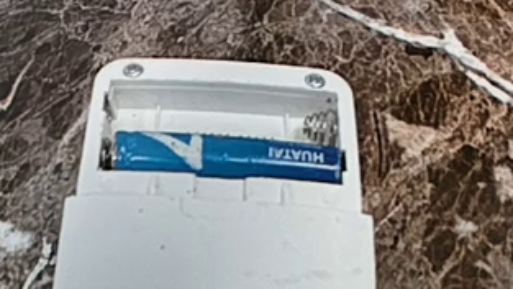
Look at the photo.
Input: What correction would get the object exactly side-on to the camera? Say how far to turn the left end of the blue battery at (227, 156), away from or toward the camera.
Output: Turn it away from the camera by 2 degrees
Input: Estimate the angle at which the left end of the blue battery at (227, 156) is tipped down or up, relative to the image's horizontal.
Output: Up by 4 degrees
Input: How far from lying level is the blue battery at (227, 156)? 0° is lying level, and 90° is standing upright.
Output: 11 degrees
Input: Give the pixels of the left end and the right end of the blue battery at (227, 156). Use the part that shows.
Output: (112, 151) and (342, 167)
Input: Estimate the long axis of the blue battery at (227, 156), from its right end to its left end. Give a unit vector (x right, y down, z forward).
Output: (-0.99, -0.08, -0.08)
